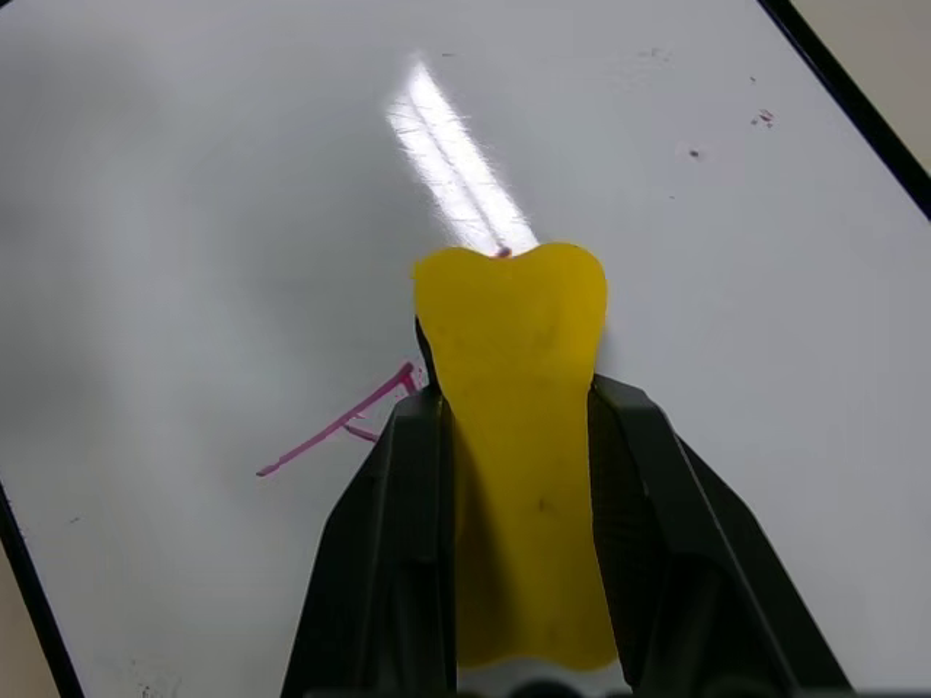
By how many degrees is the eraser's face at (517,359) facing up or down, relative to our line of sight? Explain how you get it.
Normal (right, down, forward): x=0.00, y=-0.17, z=-0.99
Result: Up by 9°.
